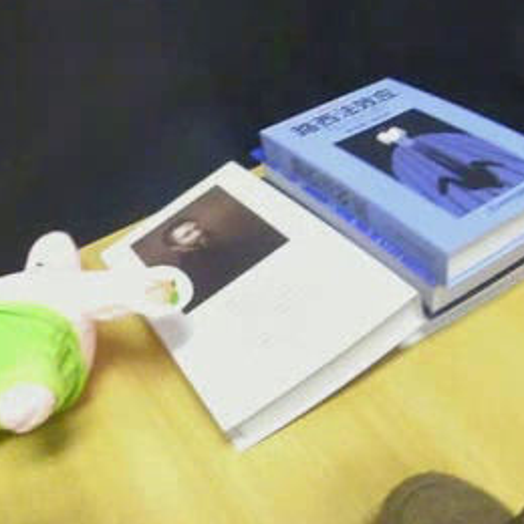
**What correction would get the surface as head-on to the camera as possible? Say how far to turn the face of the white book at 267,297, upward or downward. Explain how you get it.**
Normal (right, down, forward): [-0.34, -0.65, -0.68]
Result: turn it 40 degrees downward

